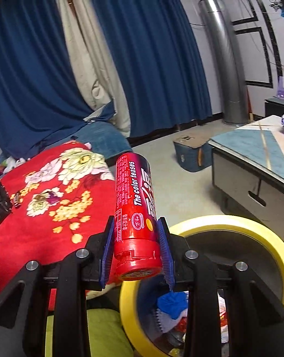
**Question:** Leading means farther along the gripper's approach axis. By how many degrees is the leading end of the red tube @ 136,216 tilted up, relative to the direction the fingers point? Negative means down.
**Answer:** 34

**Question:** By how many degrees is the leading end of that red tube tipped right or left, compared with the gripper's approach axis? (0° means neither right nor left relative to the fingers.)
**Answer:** left by 4°

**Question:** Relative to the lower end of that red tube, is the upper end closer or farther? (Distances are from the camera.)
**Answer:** farther

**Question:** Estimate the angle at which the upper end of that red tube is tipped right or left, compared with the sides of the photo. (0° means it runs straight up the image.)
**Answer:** left by 4°

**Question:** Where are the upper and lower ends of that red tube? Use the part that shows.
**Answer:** 132,152 and 140,279

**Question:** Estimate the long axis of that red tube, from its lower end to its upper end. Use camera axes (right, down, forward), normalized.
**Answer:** [-0.08, -0.75, 0.66]

